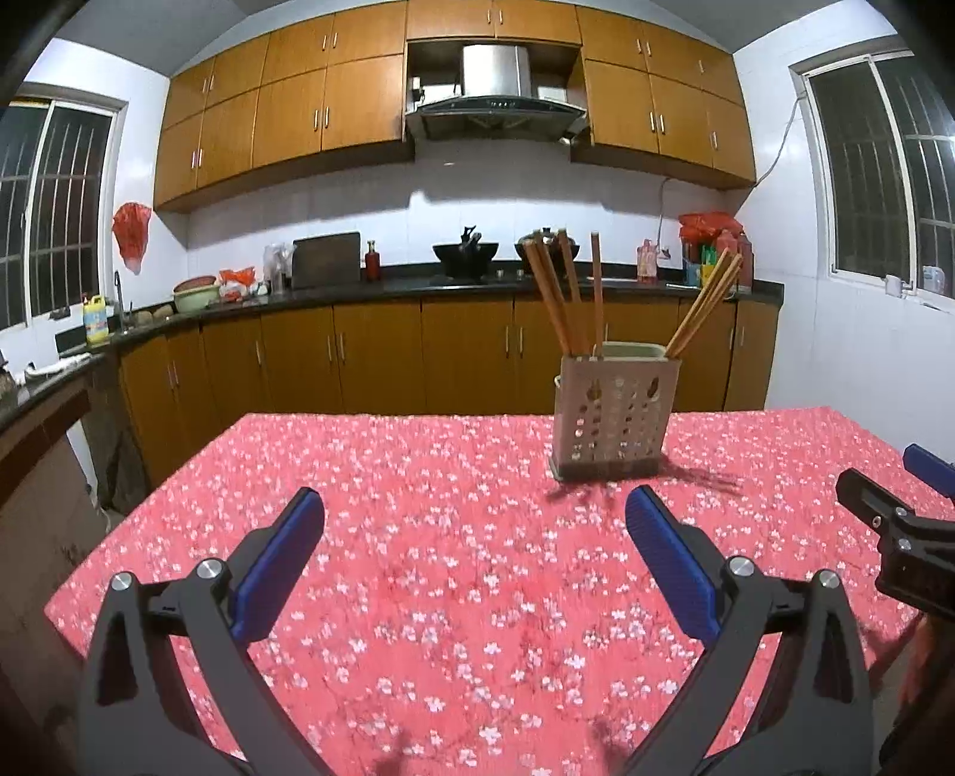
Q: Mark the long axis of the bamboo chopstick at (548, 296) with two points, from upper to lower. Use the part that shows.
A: (526, 239) and (568, 355)
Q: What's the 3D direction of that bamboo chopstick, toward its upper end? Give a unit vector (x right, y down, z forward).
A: x=-0.40, y=-0.74, z=-0.54
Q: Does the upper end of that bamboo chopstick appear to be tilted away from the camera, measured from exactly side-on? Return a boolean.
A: false
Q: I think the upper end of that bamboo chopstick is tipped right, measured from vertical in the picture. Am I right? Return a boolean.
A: false
